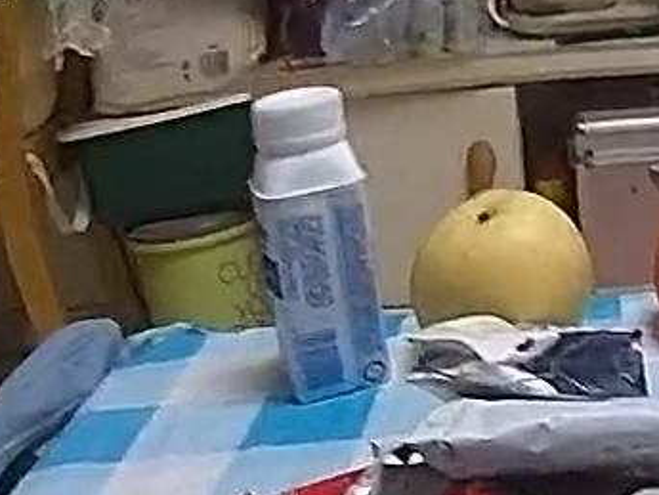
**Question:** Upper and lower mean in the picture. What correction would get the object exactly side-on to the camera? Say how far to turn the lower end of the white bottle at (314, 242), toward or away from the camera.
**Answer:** Turn it 14° toward the camera.

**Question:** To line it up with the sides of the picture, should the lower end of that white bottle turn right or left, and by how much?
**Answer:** Turn it 7° left.

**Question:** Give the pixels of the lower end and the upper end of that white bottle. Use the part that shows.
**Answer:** (335, 397) and (297, 87)

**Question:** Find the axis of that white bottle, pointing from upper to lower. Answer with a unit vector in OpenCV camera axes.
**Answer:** [0.13, 0.96, 0.24]

